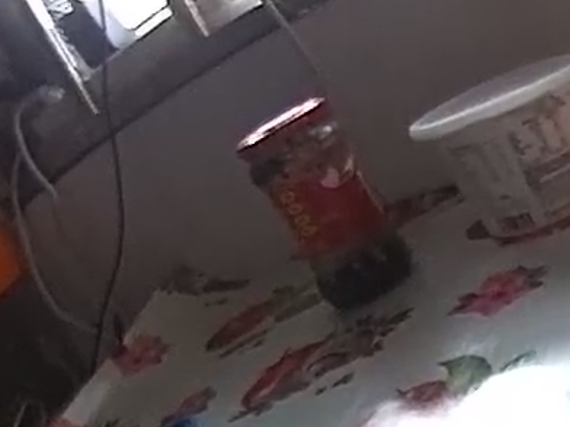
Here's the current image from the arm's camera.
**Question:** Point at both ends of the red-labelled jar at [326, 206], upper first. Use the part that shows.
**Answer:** [275, 116] and [378, 297]

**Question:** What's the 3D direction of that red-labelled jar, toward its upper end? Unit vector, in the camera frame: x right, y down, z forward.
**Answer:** [-0.51, -0.85, -0.17]

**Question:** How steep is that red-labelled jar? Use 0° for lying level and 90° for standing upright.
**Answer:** 89°

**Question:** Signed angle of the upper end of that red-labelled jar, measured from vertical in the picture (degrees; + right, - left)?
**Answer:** -30

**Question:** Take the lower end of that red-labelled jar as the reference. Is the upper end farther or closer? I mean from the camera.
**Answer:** closer

